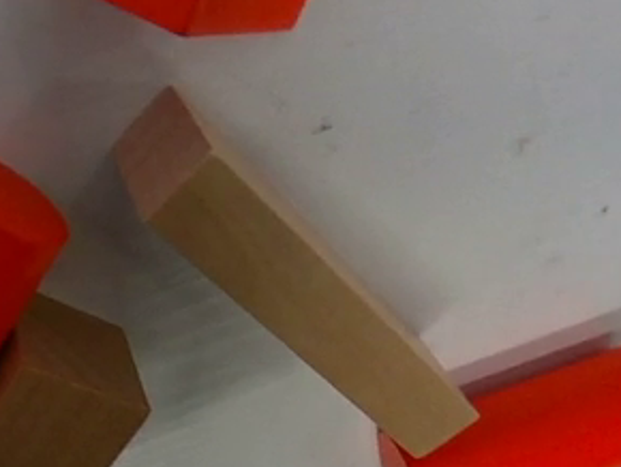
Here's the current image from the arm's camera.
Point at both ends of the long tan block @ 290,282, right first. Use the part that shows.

452,440 and 130,126

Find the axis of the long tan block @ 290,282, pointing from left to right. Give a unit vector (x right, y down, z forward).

(0.56, 0.59, 0.59)

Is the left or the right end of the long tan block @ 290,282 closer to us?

Left.

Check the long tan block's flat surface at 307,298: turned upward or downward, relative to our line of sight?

Down.

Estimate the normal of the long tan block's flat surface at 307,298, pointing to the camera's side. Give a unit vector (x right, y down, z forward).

(0.37, 0.48, -0.80)

